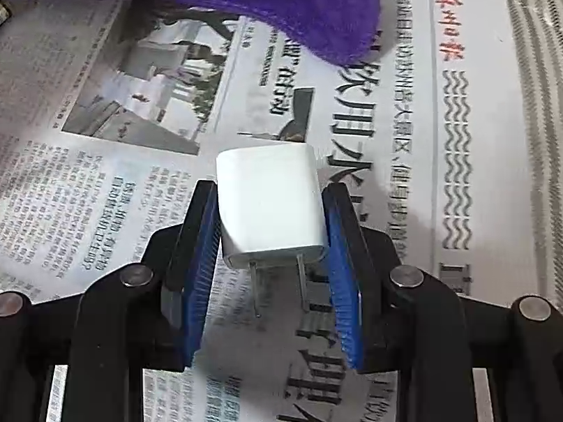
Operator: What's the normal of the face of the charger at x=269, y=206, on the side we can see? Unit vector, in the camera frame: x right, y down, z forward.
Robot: (-0.04, -0.26, -0.96)
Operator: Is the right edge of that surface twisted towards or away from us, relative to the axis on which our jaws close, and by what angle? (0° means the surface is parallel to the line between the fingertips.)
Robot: Towards by 4°
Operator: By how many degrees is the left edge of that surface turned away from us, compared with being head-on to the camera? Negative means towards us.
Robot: 4
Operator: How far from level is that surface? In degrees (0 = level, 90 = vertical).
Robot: 3°
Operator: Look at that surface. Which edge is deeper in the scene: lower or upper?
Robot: Upper
